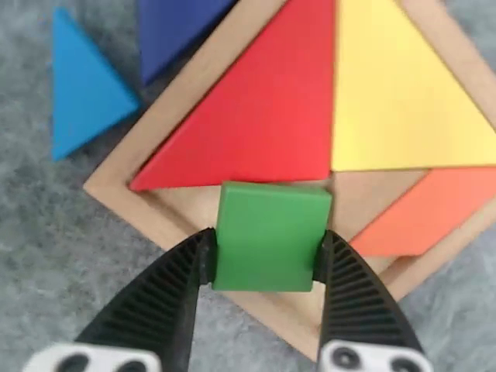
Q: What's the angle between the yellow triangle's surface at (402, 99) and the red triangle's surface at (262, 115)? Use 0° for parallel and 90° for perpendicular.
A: 0 degrees.
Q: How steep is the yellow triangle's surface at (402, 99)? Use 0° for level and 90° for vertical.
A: 1 degree.
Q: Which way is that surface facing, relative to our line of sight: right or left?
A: Right.
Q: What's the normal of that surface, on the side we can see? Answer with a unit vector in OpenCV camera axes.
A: [0.08, 0.30, -0.95]
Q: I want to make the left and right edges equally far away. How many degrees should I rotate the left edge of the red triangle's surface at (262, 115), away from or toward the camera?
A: Turn it 7 degrees away from the camera.
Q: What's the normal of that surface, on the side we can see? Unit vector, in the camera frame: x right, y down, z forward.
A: [0.08, 0.31, -0.95]
